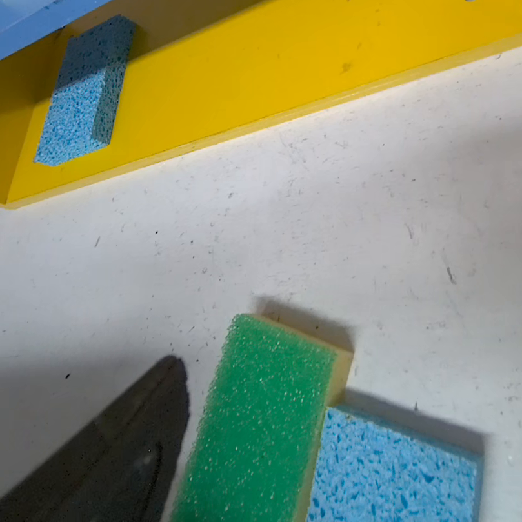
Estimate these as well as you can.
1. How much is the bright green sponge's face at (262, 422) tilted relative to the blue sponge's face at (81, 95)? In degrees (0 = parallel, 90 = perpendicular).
1°
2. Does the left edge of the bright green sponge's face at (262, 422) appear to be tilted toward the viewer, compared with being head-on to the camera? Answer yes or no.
no
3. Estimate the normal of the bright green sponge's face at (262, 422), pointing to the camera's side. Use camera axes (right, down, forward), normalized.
(-0.65, -0.14, -0.75)
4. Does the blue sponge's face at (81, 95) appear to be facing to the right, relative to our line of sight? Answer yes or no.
no
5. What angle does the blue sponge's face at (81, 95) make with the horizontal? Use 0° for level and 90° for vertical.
0°
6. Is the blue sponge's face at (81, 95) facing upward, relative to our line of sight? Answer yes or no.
yes
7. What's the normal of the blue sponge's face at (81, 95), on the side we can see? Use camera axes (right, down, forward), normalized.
(-0.66, -0.14, -0.74)
